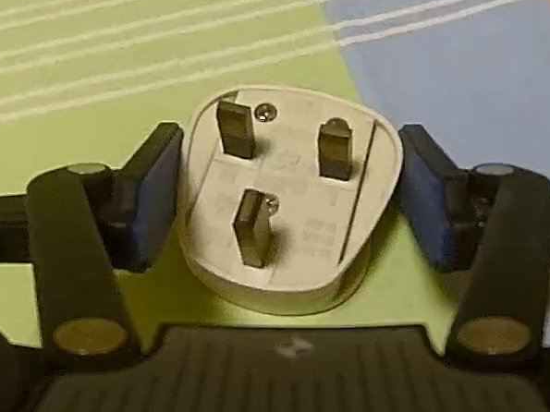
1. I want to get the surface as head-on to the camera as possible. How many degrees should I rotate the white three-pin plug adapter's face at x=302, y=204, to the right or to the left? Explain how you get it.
Normal (right, down, forward): [-0.07, -0.35, -0.94]
Result: Turn it 2° right
